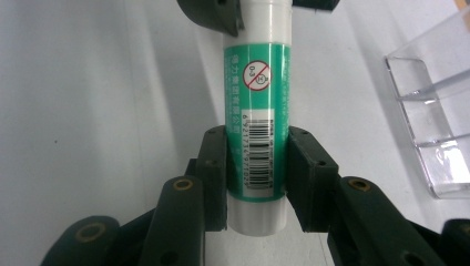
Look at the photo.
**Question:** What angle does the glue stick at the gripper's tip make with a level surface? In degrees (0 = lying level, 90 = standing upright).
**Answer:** 25°.

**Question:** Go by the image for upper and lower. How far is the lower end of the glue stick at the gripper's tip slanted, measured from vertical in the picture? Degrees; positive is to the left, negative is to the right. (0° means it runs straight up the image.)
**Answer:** 1

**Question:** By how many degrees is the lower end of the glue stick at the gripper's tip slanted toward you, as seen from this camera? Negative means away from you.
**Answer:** -8

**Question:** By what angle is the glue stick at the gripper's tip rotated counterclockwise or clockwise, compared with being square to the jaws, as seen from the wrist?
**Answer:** 0°.

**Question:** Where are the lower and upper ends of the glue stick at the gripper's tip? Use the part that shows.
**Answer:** <256, 235> and <260, 0>

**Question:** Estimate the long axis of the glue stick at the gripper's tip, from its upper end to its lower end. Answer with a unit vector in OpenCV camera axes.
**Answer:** [0.00, 0.99, 0.17]

